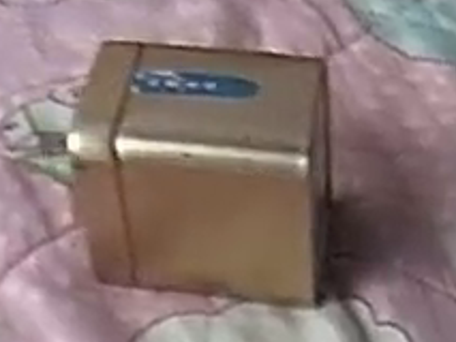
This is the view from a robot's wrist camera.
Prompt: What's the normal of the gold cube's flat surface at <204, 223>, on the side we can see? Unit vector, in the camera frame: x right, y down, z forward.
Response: [-0.13, 0.58, -0.81]

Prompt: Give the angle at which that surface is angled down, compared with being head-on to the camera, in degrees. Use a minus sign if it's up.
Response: 38

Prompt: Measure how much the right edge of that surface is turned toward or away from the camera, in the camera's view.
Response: toward by 10°

